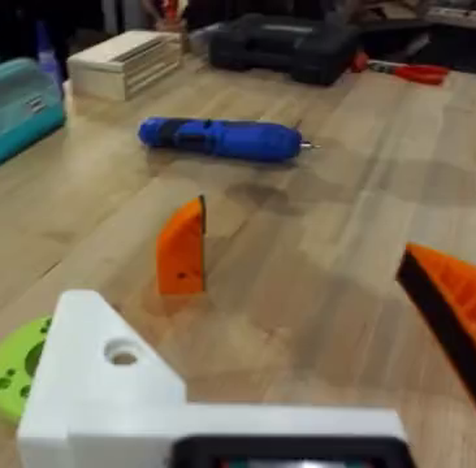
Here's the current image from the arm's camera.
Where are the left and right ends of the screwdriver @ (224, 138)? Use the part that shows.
(138, 130) and (312, 146)
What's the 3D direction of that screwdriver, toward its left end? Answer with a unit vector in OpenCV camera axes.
x=-0.97, y=-0.15, z=0.17
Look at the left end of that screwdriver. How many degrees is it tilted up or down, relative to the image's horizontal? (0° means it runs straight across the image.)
up by 5 deg
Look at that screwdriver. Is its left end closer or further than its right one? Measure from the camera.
further
